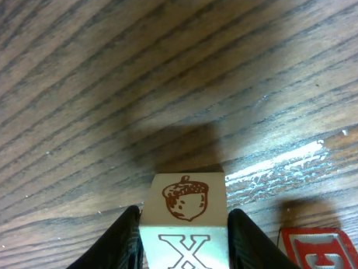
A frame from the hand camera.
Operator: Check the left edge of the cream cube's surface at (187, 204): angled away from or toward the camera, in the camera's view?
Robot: Away.
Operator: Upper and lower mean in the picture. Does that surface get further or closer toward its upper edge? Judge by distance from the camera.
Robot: Further.
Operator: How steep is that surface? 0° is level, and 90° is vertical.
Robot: 87 degrees.
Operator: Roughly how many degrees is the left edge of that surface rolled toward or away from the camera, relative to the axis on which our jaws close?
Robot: 5 degrees away.
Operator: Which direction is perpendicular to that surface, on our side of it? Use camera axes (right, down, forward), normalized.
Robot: [-0.12, -0.85, -0.52]
